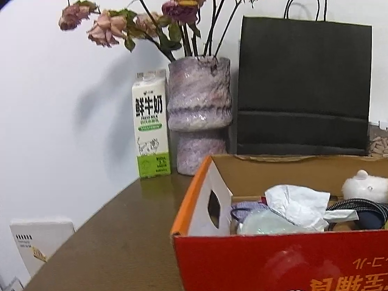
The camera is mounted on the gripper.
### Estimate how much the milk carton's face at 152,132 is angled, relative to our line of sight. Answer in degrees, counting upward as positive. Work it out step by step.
Normal (right, down, forward): (-0.01, 0.14, -0.99)
Result: -5

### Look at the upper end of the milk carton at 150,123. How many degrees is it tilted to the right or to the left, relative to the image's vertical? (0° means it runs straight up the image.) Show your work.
Ends: upper 148,71; lower 156,176
Result: 4° left

